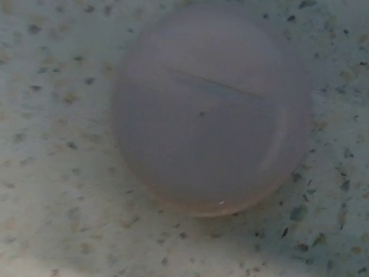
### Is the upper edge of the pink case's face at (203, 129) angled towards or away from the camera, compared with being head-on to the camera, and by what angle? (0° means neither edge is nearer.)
0 deg.

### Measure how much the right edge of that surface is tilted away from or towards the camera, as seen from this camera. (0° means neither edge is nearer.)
Towards the camera by 5 deg.

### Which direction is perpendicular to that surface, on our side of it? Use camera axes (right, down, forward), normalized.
[-0.14, 0.03, -0.99]

